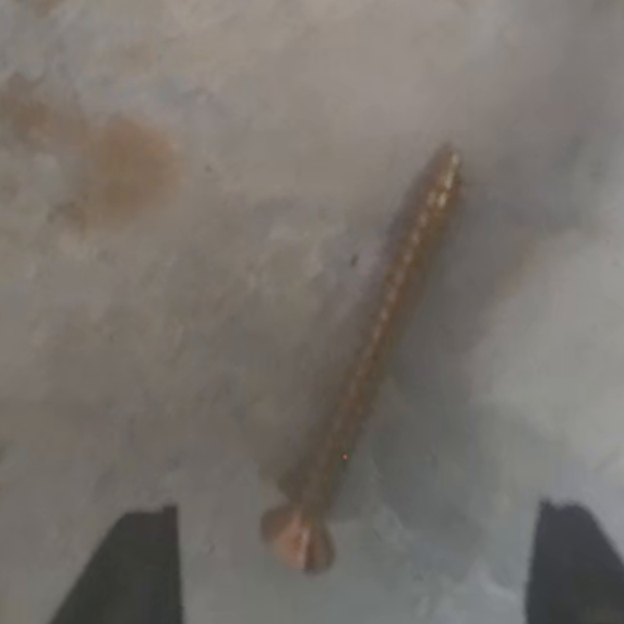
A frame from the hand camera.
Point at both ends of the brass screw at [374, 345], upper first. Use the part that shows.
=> [455, 148] and [283, 564]
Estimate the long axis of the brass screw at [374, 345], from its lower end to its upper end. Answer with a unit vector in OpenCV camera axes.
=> (0.35, -0.80, -0.48)
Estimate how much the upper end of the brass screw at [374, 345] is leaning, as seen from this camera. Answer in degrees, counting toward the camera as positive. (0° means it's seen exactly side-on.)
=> 30
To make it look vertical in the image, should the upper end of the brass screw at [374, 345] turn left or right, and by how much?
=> Turn it 22° left.
